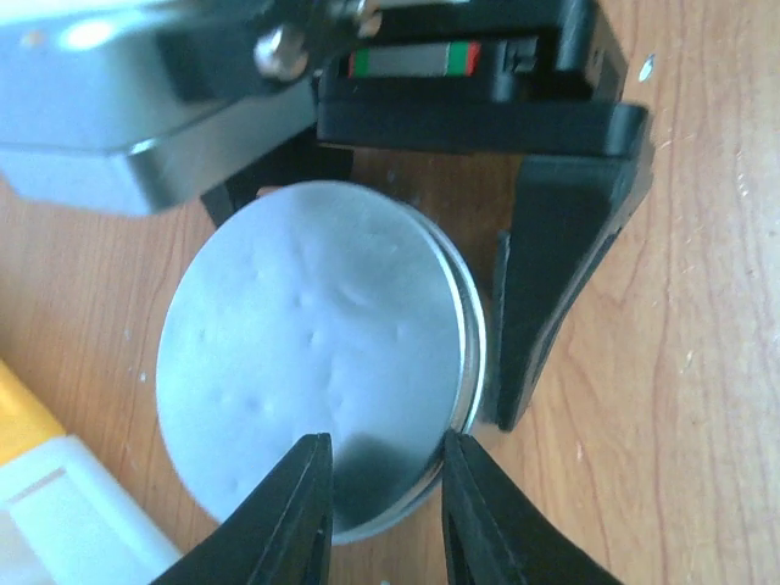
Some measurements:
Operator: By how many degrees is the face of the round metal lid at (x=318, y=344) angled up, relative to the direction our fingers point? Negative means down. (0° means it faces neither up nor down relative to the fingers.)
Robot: 39
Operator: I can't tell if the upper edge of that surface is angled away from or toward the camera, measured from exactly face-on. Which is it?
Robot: Away from the camera
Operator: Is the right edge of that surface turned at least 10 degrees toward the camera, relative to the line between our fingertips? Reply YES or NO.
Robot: YES
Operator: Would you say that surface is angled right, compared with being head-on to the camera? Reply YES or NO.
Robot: NO
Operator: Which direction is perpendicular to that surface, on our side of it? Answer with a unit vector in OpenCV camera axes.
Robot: [-0.37, -0.23, -0.90]
